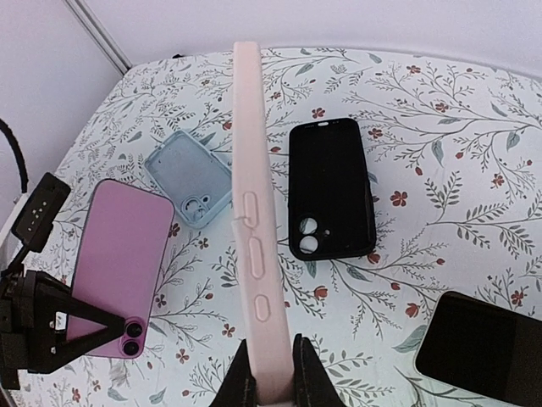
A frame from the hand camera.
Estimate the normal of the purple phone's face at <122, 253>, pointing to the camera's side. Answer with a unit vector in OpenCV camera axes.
[0.63, 0.05, -0.78]

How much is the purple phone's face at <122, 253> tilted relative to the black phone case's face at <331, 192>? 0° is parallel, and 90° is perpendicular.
66 degrees.

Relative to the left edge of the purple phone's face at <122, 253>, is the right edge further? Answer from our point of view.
Yes.

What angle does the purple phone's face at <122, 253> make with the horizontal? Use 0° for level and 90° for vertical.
64 degrees.

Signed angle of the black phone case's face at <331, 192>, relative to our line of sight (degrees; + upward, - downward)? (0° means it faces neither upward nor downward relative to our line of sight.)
29

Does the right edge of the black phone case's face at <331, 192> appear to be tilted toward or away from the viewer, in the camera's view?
Toward.

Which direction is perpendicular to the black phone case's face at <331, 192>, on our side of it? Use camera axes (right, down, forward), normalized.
[-0.34, -0.44, -0.83]

